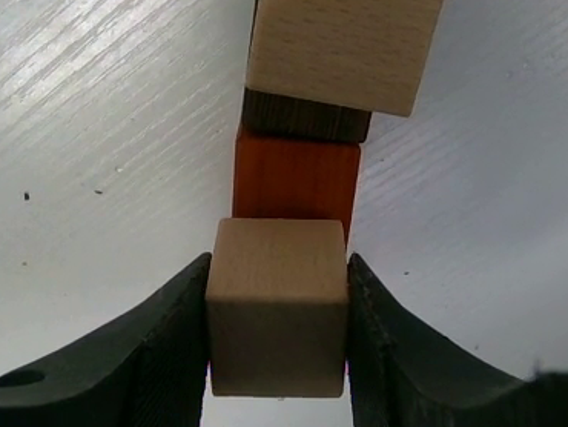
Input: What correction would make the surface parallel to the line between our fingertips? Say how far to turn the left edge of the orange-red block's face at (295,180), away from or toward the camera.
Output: turn it 1 degree away from the camera
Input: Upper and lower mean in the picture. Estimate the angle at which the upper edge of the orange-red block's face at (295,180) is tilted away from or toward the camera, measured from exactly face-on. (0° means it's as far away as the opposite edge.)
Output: 26 degrees toward
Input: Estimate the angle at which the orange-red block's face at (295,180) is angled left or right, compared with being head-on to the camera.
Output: 0 degrees
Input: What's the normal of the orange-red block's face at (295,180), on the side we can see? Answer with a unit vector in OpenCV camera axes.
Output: x=-0.02, y=0.48, z=-0.88
